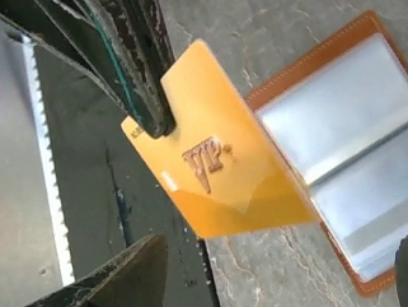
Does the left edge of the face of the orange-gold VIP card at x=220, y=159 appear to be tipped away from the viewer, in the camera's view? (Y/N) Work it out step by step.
Normal (right, down, forward): [-0.73, 0.44, -0.53]
Result: Y
